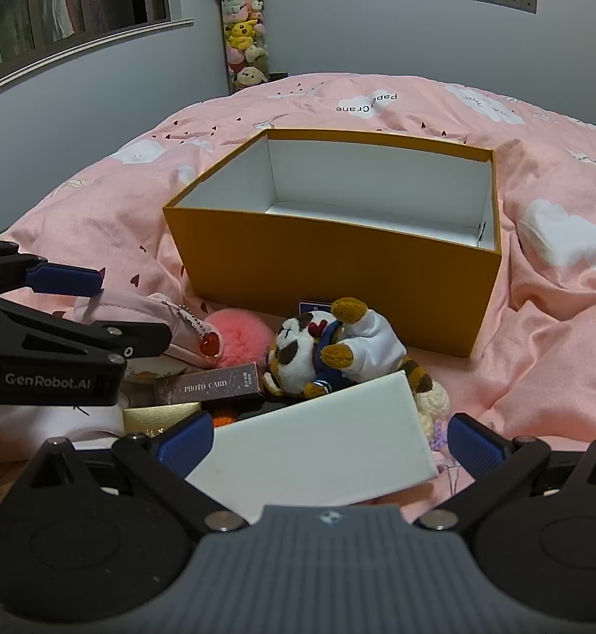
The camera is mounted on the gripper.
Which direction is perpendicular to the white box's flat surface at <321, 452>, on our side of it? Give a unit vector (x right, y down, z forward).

(-0.26, -0.22, -0.94)

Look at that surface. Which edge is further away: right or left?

The left edge.

